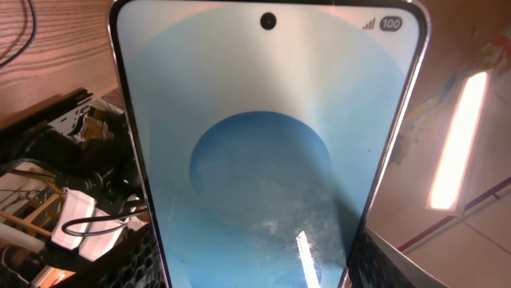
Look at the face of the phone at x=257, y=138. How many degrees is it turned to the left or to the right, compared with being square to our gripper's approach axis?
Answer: 1° left
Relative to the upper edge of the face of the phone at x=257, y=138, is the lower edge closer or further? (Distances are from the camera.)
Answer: Further
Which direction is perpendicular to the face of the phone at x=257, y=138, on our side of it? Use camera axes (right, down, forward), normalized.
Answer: x=-0.02, y=0.40, z=-0.92
